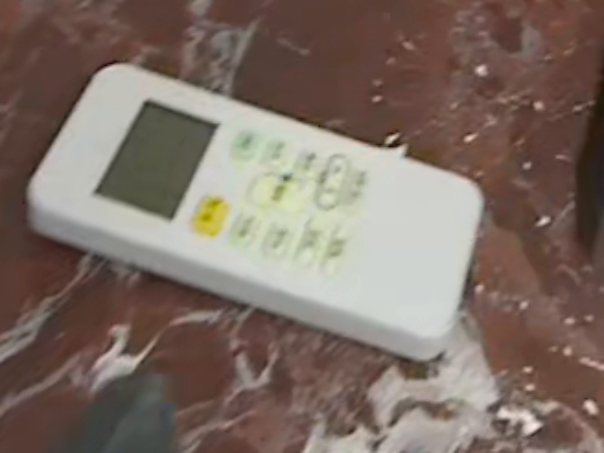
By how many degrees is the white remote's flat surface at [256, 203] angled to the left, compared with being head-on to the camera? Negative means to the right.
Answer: -6
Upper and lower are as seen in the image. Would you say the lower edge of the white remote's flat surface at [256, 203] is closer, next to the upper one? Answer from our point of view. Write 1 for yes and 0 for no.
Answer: 1
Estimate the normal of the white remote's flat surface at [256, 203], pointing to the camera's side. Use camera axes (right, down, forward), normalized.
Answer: [0.11, -0.55, -0.83]
